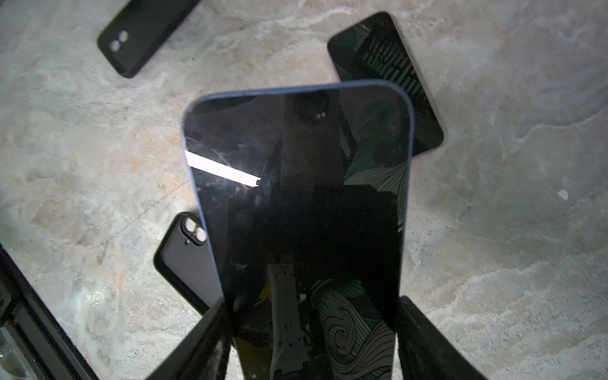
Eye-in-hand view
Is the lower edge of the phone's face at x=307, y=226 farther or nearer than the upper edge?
farther
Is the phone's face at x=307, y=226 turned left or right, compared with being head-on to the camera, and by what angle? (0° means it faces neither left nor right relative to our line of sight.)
0 deg
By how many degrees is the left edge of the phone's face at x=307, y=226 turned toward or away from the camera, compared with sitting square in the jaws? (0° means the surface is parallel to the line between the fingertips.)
1 deg toward the camera
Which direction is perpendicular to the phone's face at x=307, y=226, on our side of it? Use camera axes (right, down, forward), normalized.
x=-0.02, y=0.33, z=-0.94
